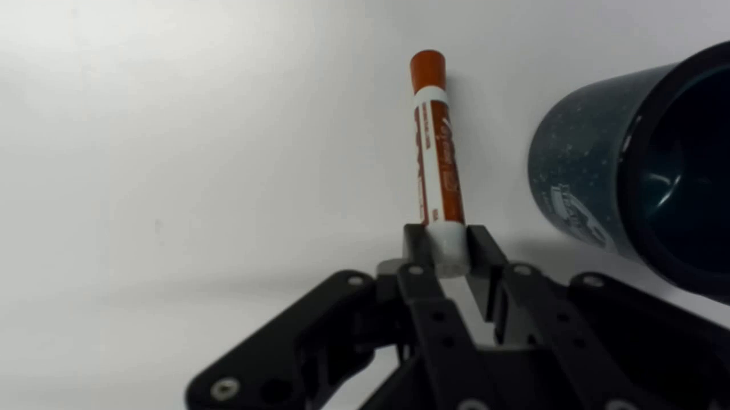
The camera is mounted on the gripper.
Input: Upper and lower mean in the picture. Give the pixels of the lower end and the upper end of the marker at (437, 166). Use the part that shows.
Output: (452, 277) and (421, 51)
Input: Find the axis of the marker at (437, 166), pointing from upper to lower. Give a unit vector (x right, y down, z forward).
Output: x=0.03, y=0.87, z=-0.49
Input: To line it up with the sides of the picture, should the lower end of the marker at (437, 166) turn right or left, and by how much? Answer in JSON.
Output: {"turn": "left", "degrees": 8}
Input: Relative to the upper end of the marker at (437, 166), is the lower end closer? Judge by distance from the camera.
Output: yes
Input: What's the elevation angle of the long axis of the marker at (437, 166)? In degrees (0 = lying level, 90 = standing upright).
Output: 35°
